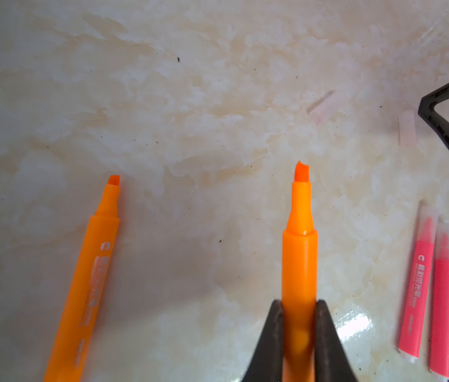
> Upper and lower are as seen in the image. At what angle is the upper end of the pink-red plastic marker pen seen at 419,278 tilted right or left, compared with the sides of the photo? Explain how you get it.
Ends: upper 429,206; lower 408,361
Result: right by 8°
